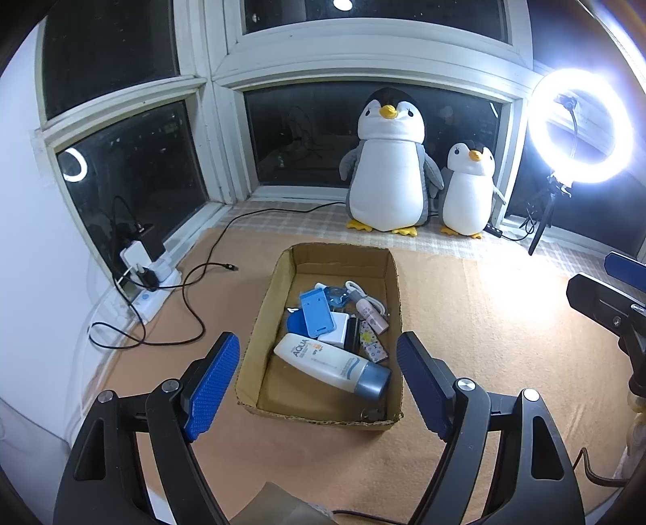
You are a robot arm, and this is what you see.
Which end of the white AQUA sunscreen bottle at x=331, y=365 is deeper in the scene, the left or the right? Left
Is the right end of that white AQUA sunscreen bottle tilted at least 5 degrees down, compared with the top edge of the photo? Yes
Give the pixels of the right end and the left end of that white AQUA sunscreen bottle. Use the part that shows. x=385, y=388 and x=278, y=340
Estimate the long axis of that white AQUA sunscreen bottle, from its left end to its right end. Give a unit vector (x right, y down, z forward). [0.86, 0.25, -0.45]
